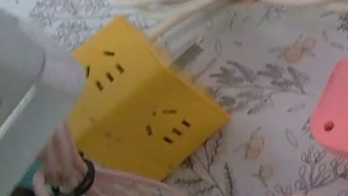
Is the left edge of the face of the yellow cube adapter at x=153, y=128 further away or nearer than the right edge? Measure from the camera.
nearer
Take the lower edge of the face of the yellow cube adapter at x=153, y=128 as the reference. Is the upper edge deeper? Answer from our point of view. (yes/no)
no
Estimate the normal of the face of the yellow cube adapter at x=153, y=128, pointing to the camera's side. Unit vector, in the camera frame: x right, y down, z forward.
(0.40, 0.55, -0.73)
